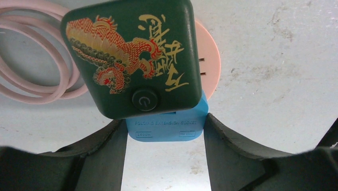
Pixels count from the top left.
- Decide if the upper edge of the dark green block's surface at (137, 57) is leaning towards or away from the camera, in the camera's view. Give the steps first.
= Normal (right, down, forward): x=-0.04, y=0.53, z=-0.85
Result: towards the camera
